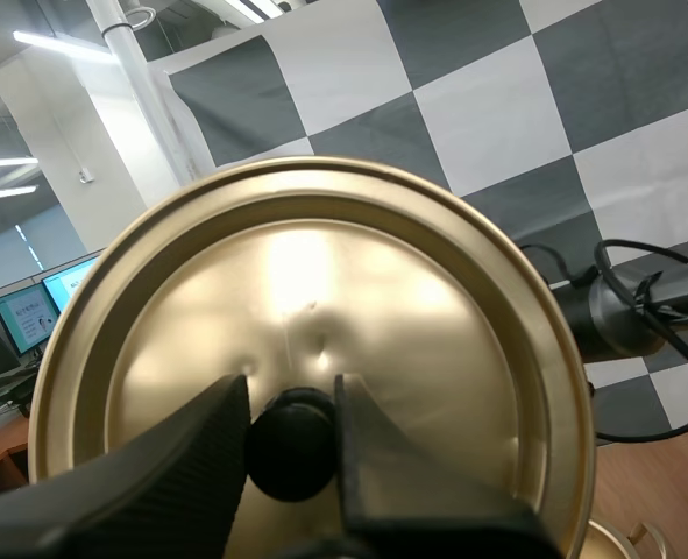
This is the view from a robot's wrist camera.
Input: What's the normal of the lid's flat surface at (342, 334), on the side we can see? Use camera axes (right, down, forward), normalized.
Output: [-0.05, -0.15, -0.99]
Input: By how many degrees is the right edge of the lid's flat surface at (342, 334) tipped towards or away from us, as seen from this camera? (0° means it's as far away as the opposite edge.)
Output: 3 degrees towards
